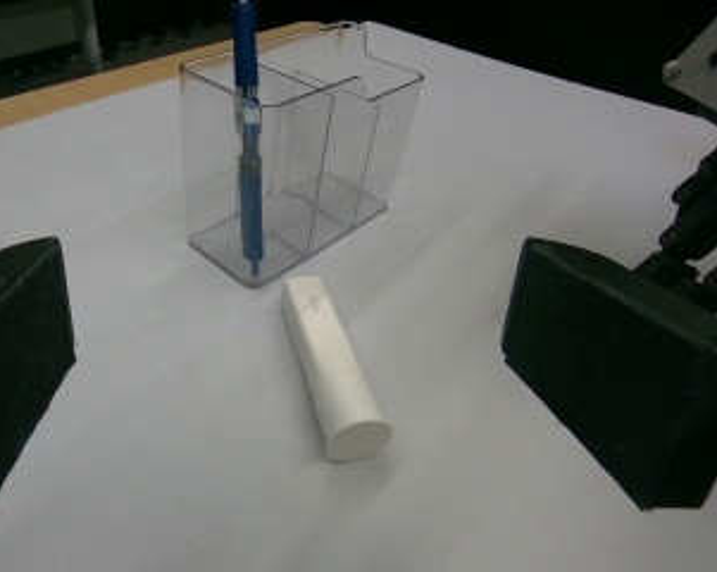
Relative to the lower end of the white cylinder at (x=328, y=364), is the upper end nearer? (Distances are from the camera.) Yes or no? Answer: no
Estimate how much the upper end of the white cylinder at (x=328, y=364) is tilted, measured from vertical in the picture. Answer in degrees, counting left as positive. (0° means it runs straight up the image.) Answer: 21
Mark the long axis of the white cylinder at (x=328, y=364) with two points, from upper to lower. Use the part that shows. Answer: (x=295, y=276) and (x=364, y=457)
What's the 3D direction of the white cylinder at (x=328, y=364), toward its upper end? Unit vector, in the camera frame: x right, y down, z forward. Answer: (-0.32, -0.63, 0.71)
